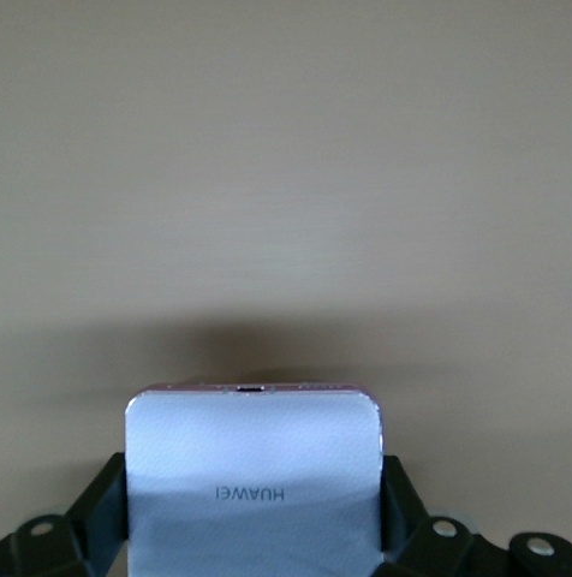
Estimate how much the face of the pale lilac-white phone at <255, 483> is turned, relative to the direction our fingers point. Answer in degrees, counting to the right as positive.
-1

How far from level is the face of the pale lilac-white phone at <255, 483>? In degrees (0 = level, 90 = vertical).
5 deg

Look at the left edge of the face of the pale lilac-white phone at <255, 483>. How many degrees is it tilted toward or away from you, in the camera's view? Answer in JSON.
{"direction": "away", "degrees": 5}

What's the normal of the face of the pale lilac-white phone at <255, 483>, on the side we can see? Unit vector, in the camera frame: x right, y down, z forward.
x=-0.02, y=-0.05, z=-1.00

